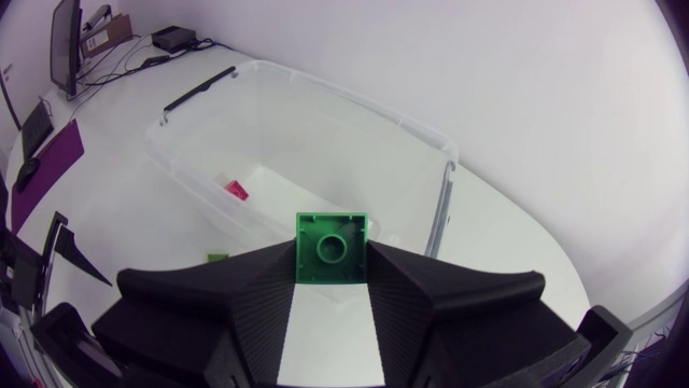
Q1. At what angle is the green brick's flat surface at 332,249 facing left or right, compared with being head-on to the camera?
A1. Right by 2°

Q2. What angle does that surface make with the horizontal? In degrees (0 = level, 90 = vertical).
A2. 26°

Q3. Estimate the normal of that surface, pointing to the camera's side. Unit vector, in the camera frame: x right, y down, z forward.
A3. (0.08, -0.19, -0.98)

